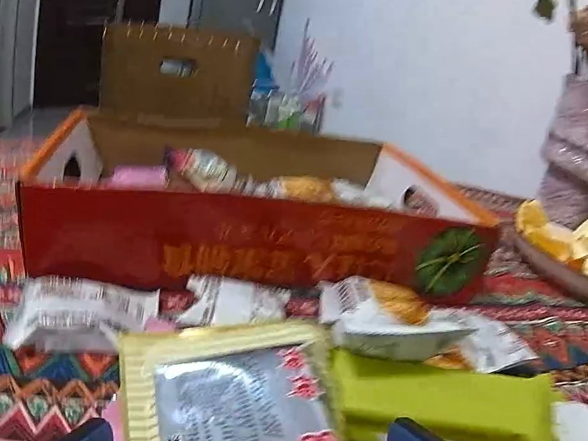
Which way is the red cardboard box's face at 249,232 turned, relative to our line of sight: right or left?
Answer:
Right
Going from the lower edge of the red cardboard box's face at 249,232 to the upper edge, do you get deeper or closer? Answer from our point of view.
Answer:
Closer
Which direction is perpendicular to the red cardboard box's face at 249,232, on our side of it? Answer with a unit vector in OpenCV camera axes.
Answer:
(0.24, 0.43, -0.87)
